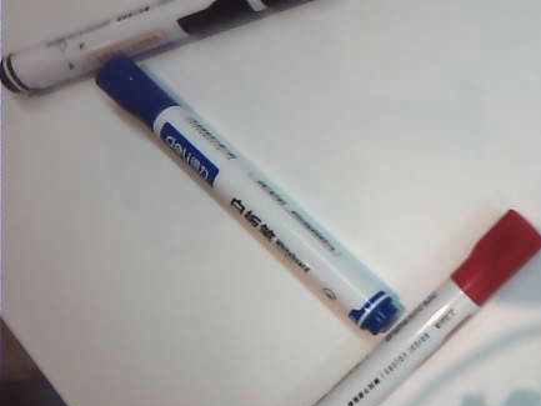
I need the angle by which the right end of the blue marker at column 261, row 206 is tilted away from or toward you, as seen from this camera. toward me by 27 degrees
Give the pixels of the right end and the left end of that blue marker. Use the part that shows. column 392, row 322 and column 104, row 66
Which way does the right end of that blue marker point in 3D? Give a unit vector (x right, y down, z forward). (0.68, 0.61, -0.41)
